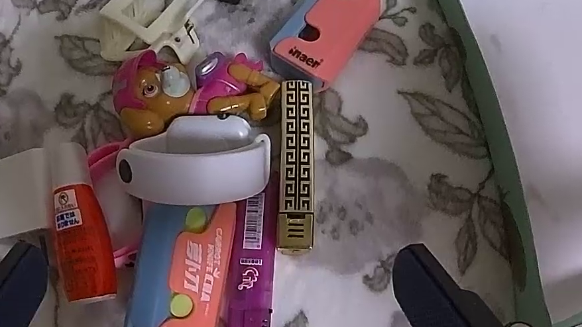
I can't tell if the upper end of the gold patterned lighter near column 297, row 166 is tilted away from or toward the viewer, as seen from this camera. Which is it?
Away.
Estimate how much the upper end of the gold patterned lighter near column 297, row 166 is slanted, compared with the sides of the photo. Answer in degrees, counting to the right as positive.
1
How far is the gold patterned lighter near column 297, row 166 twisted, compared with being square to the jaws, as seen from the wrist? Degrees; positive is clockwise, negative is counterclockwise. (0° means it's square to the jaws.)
5
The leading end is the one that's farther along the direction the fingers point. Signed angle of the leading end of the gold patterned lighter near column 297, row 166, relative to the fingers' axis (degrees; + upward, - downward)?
54
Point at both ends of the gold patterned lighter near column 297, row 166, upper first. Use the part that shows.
column 296, row 79 and column 295, row 253
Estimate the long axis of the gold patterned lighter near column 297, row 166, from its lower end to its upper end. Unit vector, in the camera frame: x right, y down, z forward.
[0.01, -0.96, 0.28]
